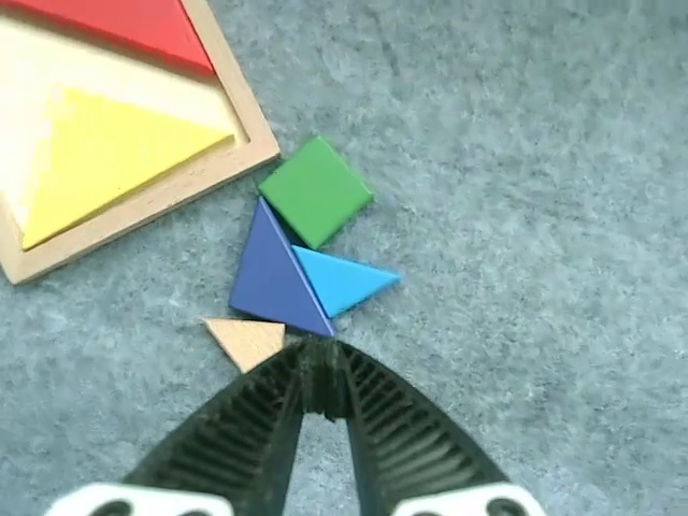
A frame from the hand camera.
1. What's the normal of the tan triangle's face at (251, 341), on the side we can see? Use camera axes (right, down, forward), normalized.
x=0.03, y=-0.01, z=-1.00
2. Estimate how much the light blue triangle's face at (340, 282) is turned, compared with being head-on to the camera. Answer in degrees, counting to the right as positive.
-3
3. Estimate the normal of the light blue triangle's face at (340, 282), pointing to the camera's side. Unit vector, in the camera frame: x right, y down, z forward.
x=-0.05, y=-0.04, z=-1.00
